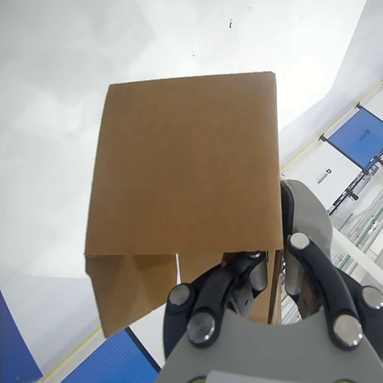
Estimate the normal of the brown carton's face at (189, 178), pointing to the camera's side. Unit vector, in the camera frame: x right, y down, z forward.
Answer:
x=-0.39, y=-0.22, z=-0.89
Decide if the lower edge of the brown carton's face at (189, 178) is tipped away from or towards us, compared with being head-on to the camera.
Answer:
Towards.
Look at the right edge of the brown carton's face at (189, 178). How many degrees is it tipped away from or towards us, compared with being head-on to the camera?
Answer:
Towards by 25°.
